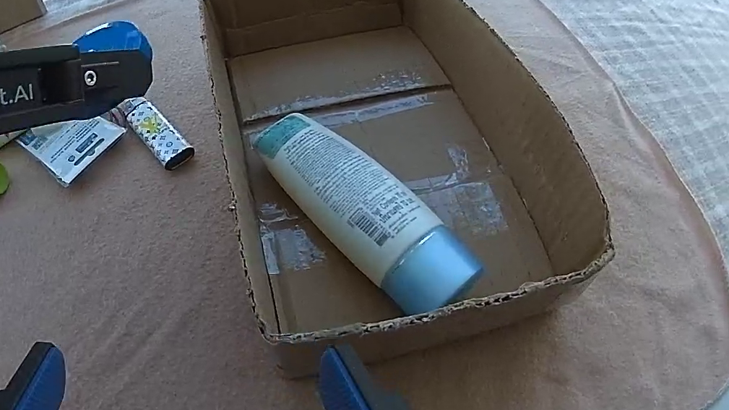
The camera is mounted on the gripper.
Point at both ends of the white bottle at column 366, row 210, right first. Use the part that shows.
column 455, row 304 and column 270, row 122
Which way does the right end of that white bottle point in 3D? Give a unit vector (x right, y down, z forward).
[0.66, 0.62, -0.43]
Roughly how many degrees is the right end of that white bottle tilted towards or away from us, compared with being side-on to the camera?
27° towards
